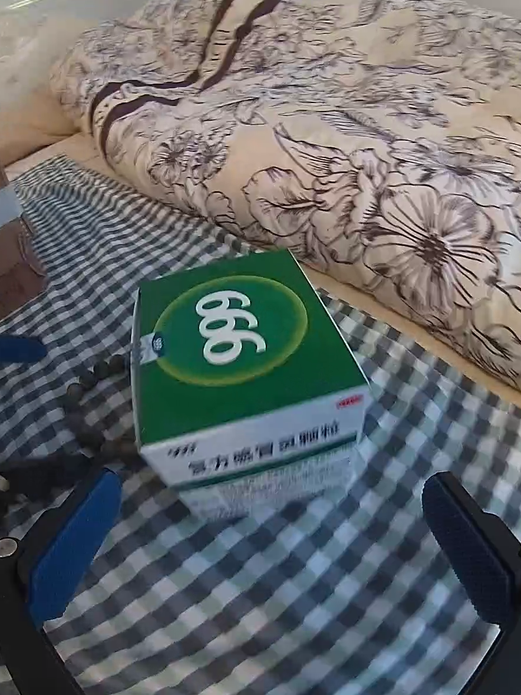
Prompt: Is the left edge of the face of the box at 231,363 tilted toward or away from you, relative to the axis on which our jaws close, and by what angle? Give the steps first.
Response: Normal (right, down, forward): (-0.12, -0.68, -0.72)
Line between the fingertips: (1.00, 0.00, -0.03)
Result: Away by 6°.

